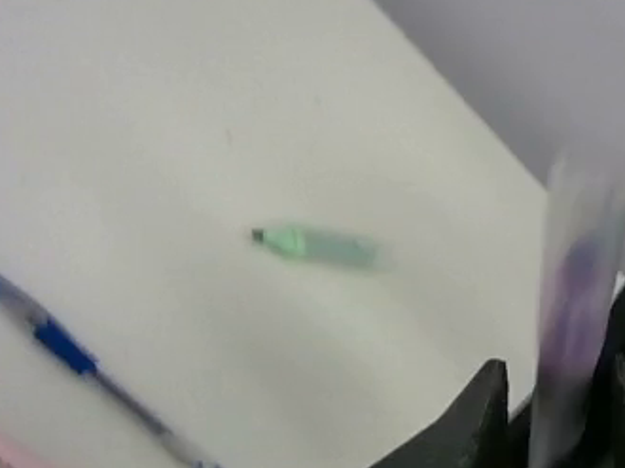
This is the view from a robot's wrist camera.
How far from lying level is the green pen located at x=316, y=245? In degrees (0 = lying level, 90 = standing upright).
3 degrees.
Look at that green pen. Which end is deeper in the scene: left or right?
Right.
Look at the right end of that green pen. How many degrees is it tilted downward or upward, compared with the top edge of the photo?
10 degrees down.
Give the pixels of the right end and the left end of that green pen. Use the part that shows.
x=377, y=256 and x=252, y=234
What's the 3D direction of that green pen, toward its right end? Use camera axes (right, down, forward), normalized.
x=0.86, y=0.16, z=0.49
